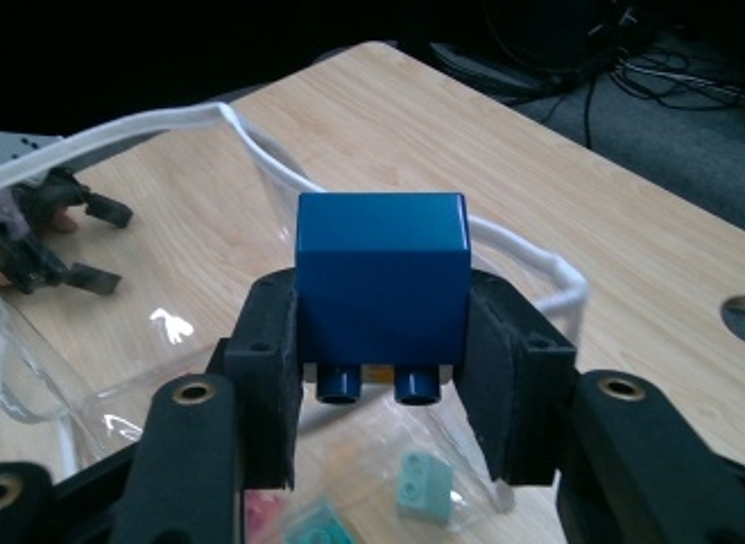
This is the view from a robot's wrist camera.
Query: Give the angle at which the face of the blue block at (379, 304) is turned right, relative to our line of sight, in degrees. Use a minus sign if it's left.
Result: 3
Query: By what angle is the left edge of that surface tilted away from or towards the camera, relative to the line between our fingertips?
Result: 2 degrees away
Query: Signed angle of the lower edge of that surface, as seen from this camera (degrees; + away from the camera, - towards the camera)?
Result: 15
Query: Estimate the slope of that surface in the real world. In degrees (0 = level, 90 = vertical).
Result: 50 degrees
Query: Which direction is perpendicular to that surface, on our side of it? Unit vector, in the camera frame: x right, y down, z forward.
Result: x=0.04, y=0.20, z=-0.98
